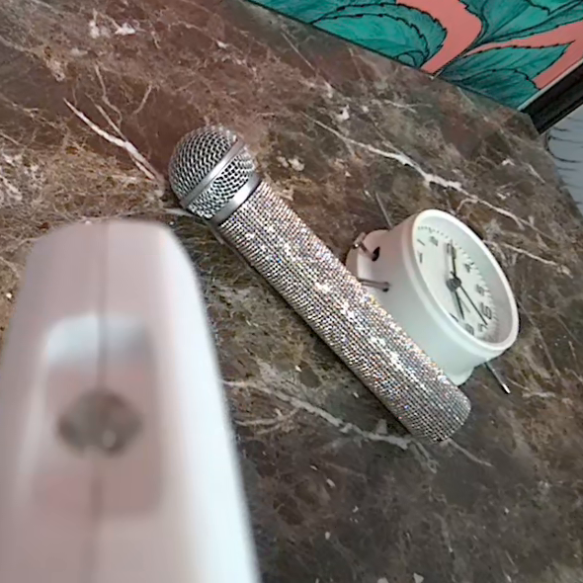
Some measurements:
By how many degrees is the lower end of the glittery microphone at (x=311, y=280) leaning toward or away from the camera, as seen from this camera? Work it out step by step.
Ends: lower (x=456, y=434); upper (x=180, y=141)
Axis, upper to lower (right, down, forward): (0.68, 0.69, 0.26)
Result: 17° away from the camera

